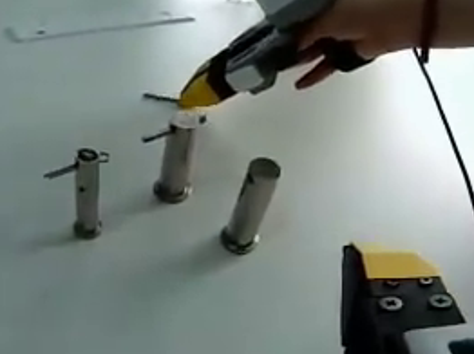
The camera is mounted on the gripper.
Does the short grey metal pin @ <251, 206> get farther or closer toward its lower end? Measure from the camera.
farther

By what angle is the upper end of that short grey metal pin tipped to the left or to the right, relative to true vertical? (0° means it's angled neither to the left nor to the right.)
0°

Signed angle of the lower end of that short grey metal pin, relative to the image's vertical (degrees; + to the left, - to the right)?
21

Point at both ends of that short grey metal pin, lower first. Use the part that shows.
<233, 252> and <268, 159>

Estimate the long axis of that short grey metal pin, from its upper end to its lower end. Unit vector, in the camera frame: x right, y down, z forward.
x=-0.23, y=0.76, z=0.61

